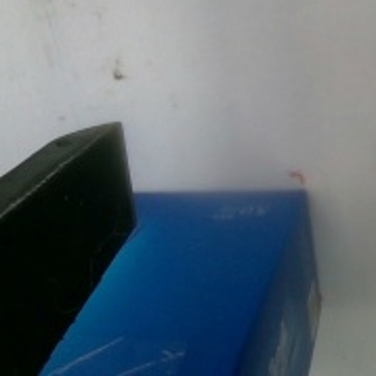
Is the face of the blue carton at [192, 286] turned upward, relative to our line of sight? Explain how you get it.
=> Normal (right, down, forward): (-0.18, -0.90, -0.40)
Result: Yes
